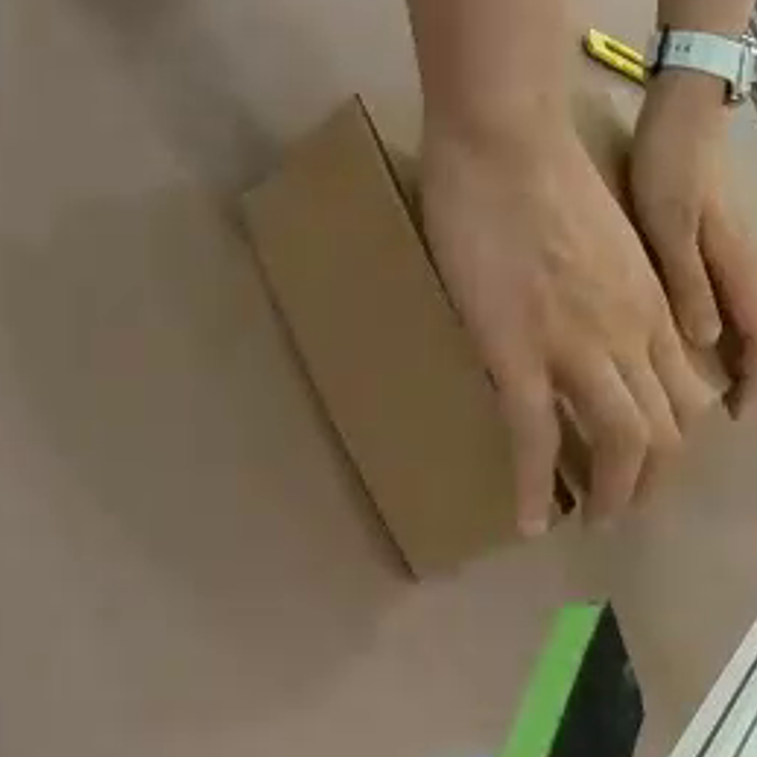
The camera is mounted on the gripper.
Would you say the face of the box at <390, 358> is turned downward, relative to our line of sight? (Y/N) Y
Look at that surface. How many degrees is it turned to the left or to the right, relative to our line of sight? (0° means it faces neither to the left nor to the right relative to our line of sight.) 34 deg to the left
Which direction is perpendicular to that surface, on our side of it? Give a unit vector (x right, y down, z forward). x=-0.55, y=0.27, z=-0.79
